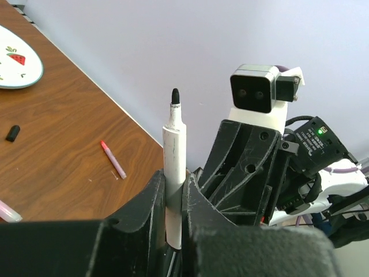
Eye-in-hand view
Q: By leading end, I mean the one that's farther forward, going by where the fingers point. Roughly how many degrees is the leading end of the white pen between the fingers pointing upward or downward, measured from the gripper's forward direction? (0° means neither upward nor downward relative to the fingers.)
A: up by 62°
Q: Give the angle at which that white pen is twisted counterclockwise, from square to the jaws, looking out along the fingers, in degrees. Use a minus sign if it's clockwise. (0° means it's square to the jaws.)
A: -1
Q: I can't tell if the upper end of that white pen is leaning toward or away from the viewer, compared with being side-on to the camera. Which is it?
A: toward
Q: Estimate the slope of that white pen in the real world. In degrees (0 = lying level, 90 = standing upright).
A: 46°
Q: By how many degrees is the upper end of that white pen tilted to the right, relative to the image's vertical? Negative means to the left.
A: 0
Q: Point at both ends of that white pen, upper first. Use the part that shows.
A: <175, 88> and <173, 249>
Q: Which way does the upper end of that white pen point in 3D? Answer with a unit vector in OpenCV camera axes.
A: [0.02, -0.94, -0.34]
